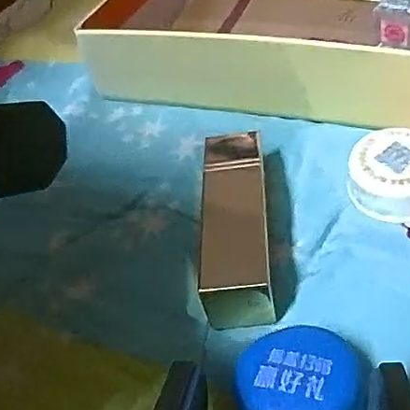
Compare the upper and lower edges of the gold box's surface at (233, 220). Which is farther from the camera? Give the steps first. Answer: Normal (right, down, forward): (-0.22, -0.67, -0.71)
Result: The upper edge
